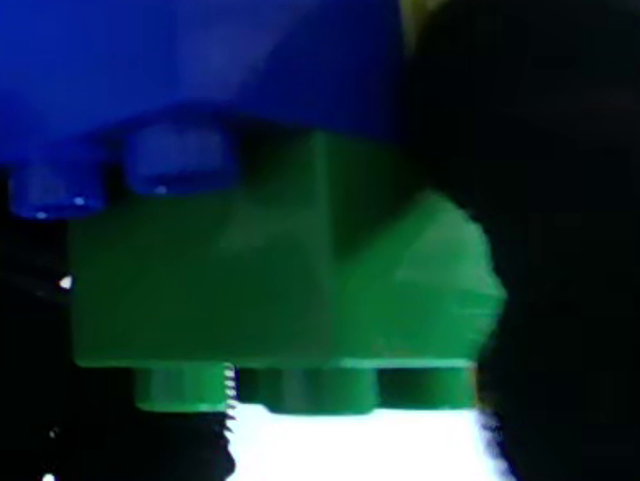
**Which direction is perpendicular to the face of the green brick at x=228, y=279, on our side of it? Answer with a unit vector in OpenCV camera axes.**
x=-0.41, y=0.03, z=-0.91

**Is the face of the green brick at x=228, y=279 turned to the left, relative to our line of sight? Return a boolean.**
true

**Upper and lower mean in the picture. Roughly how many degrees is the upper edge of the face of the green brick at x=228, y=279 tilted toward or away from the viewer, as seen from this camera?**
4 deg toward

